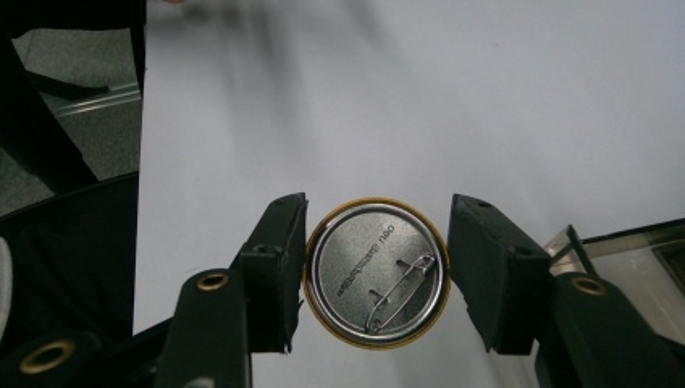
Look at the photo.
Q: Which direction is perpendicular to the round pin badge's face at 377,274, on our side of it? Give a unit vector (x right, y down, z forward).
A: x=-0.01, y=-0.28, z=-0.96
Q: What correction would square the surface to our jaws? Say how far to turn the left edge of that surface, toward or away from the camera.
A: Turn it 1° toward the camera.
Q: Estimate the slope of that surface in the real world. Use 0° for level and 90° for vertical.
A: 13°.
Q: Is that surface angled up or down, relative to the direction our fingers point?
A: Up.
